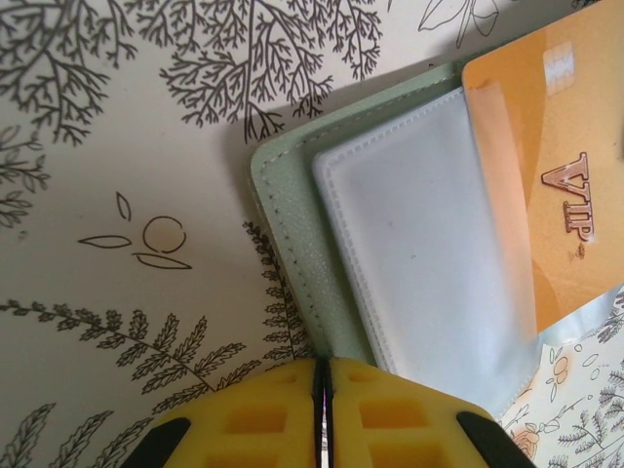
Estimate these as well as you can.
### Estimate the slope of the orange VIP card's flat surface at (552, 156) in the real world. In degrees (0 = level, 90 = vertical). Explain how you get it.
Normal (right, down, forward): x=0.18, y=0.31, z=-0.93
Up: x=0.45, y=0.22, z=-0.86
Result: 17°.

